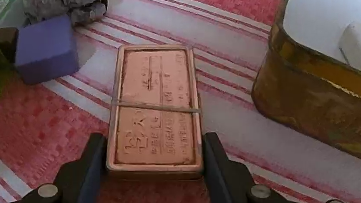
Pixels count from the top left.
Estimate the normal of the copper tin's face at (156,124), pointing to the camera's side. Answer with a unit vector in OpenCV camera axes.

x=0.07, y=-0.55, z=-0.83

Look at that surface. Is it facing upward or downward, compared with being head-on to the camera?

upward

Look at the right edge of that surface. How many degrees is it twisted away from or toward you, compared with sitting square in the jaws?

toward me by 1 degree

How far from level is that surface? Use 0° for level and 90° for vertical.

3 degrees

